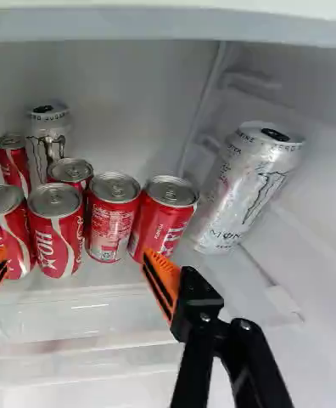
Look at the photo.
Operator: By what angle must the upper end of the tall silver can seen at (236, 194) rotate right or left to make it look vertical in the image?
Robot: Turn it left by 30 degrees
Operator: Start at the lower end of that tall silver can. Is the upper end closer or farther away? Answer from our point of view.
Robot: Closer
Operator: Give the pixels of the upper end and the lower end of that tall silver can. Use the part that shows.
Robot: (275, 124) and (202, 252)
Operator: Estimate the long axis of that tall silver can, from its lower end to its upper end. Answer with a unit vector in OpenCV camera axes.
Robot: [0.26, -0.81, -0.53]
